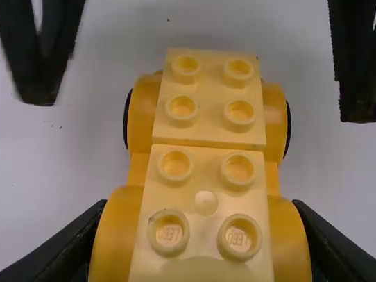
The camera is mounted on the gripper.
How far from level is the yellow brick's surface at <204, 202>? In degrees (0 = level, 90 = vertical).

2°

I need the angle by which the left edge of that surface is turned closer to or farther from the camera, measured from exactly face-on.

4° closer to the camera

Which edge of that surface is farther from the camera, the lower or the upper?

the upper edge

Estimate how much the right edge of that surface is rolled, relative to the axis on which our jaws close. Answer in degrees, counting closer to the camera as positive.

-2

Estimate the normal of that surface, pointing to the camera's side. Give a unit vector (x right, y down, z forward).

(0.01, -0.47, -0.88)

